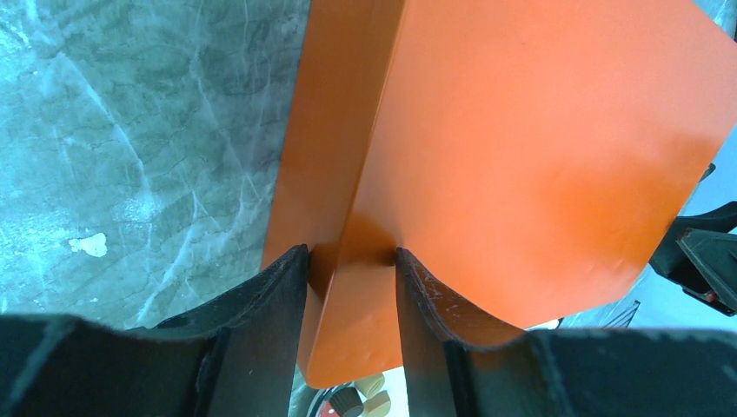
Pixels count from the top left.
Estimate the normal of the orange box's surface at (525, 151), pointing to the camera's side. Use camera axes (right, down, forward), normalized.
x=0.51, y=0.42, z=-0.75
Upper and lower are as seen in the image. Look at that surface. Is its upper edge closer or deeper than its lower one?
Closer
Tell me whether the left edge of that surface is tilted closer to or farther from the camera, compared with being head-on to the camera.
Closer to the camera
